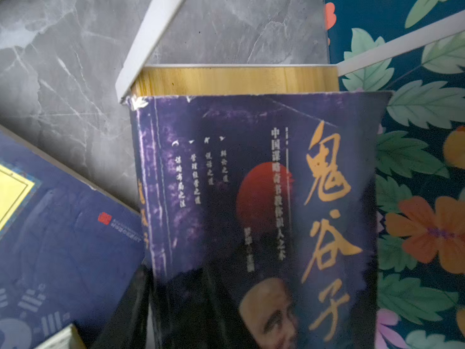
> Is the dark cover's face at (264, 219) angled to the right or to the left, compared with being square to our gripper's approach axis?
Right.
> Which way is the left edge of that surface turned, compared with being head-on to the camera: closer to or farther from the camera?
Closer.
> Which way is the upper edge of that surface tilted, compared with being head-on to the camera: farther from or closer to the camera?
Closer.
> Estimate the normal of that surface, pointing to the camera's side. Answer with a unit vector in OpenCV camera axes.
(0.59, 0.13, -0.80)
